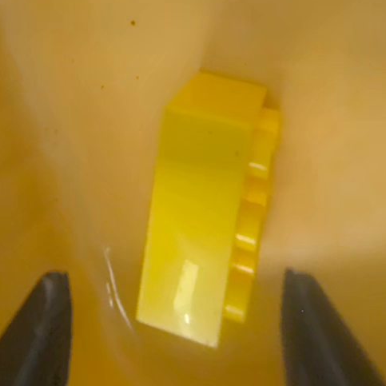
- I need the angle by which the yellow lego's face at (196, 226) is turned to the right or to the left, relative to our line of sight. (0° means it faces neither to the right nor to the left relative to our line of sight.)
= 14° left
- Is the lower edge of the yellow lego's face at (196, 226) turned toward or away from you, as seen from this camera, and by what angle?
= 27° away
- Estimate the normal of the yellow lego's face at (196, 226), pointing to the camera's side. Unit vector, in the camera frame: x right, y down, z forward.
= [-0.22, 0.39, -0.89]
